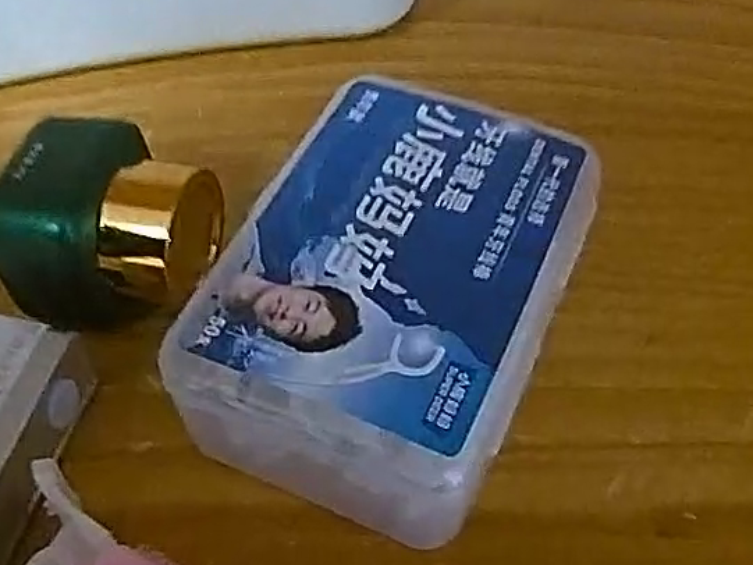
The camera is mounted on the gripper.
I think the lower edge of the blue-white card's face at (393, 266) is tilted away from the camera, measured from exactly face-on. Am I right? No.
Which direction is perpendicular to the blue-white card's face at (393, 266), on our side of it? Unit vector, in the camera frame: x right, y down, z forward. (0.00, -0.62, -0.79)
